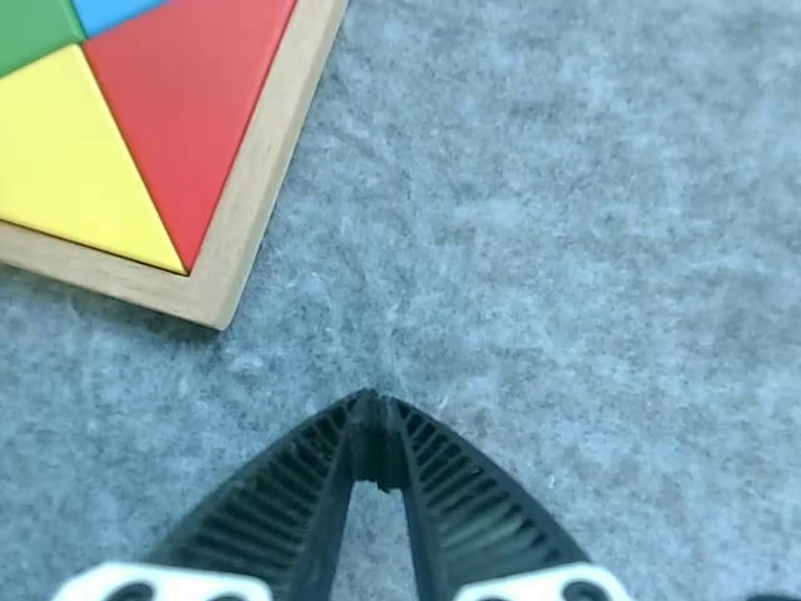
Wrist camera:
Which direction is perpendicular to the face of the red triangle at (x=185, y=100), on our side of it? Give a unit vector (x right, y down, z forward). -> x=-0.01, y=-0.17, z=-0.99
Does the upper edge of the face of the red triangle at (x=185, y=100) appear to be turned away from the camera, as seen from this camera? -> Yes.
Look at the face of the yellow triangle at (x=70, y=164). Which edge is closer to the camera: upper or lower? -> Lower.
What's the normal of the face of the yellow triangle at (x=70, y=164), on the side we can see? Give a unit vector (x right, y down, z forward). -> x=-0.03, y=-0.17, z=-0.99
